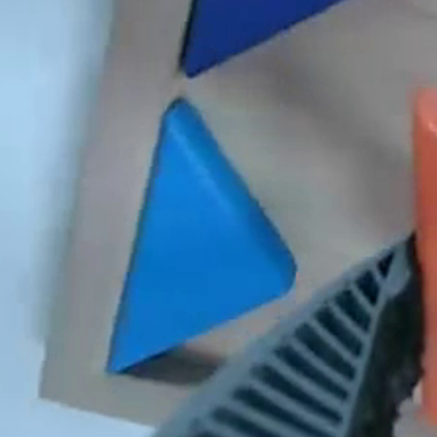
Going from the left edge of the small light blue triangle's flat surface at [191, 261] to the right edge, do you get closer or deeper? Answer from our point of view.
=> Closer.
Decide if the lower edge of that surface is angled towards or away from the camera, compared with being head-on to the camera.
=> Away.
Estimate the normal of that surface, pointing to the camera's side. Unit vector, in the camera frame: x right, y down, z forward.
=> (-0.26, 0.40, -0.88)
